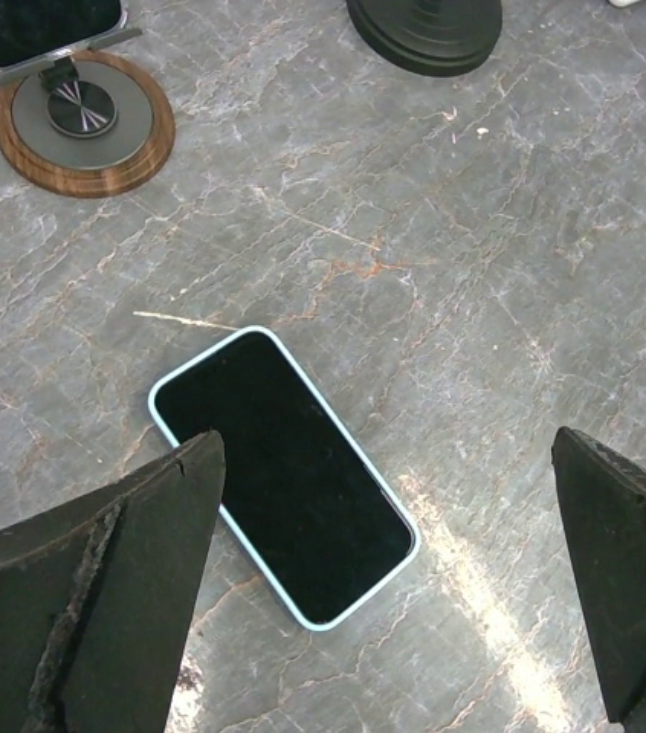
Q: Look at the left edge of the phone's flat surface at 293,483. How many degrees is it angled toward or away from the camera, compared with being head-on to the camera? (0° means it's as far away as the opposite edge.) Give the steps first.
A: Normal (right, down, forward): [0.13, -0.26, -0.96]
Result: Toward by 5 degrees
